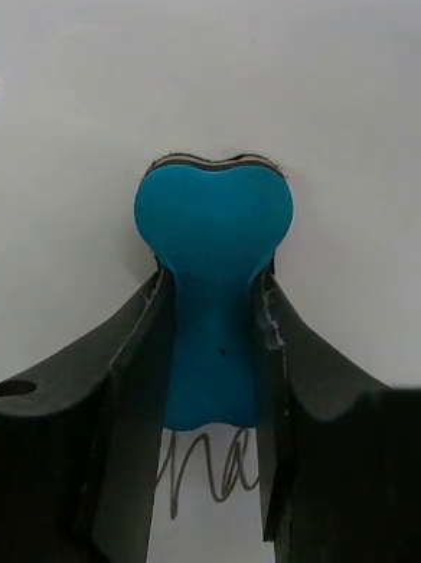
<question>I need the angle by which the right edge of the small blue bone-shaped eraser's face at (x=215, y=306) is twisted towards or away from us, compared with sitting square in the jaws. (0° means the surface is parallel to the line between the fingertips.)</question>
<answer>Away by 3°.</answer>
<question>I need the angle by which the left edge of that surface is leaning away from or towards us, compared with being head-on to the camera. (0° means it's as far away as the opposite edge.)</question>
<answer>Towards by 1°.</answer>
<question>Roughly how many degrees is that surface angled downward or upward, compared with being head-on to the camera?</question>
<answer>Down by 27°.</answer>
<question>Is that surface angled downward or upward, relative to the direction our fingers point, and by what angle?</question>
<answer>Up by 32°.</answer>
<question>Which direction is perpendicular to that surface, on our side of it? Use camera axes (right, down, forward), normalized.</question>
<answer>[0.01, 0.42, -0.91]</answer>
